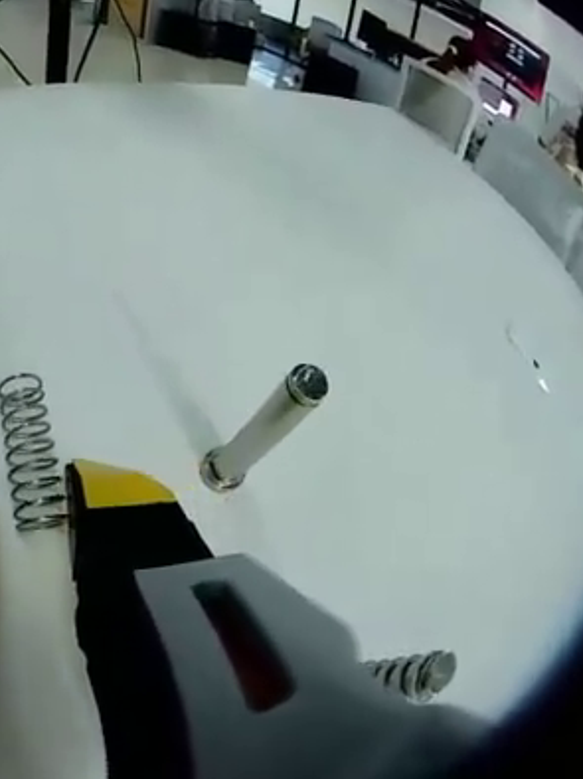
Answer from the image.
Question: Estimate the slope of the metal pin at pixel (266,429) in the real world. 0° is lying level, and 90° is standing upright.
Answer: 87°

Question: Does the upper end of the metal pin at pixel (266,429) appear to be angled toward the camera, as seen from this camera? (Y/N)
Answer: Y

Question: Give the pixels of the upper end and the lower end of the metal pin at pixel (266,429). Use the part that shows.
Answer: (320,369) and (208,484)

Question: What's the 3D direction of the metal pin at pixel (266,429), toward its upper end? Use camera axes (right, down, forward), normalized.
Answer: x=0.49, y=-0.53, z=-0.69

